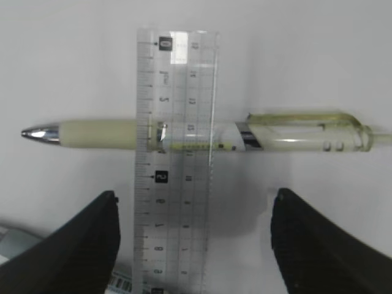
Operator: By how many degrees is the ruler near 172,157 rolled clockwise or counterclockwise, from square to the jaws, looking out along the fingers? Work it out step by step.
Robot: Ends: upper 176,29; lower 168,293
Axis, lower to upper (right, down, forward): (0.04, -0.98, -0.17)
Fingers: (-0.02, -0.45, 0.89)
Result: Clockwise by 2°.
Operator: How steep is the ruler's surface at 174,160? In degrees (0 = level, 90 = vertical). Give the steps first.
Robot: Normal (right, down, forward): (0.05, 0.17, -0.98)
Up: (0.01, 0.22, -0.98)
Result: 4°.
